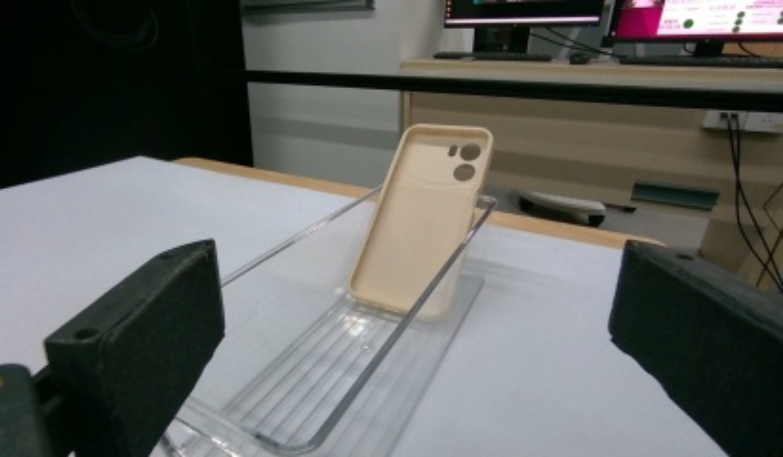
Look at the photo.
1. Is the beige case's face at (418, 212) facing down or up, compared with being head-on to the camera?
Up
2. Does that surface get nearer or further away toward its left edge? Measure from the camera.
Further away
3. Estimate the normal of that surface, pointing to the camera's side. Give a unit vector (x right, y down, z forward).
(-0.22, -0.48, -0.85)
